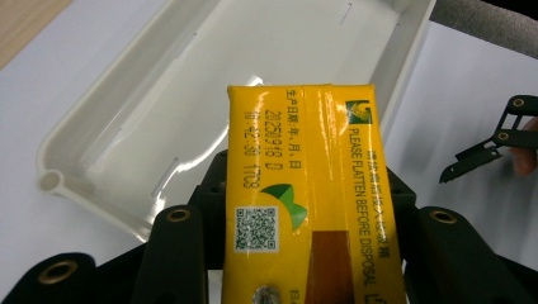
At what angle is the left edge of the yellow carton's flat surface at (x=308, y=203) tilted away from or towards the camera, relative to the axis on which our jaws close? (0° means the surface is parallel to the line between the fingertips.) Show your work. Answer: Normal (right, down, forward): [0.03, -0.24, -0.97]
Line between the fingertips: [1.00, 0.00, 0.00]
Result: Towards the camera by 2°
